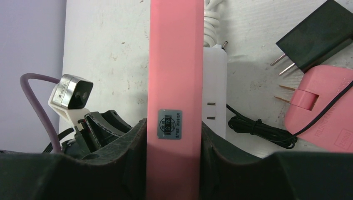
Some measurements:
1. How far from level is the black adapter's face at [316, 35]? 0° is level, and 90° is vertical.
0 degrees
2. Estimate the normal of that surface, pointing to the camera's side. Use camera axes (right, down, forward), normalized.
(-0.66, -0.05, -0.75)
